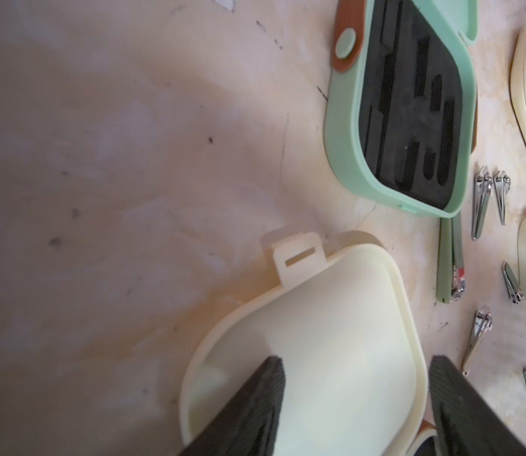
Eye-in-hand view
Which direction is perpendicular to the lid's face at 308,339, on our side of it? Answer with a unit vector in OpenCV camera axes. x=0.39, y=0.03, z=-0.92
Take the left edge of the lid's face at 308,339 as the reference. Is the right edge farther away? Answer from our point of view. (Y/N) Y
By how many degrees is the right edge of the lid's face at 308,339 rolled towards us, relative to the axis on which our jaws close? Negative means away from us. -42
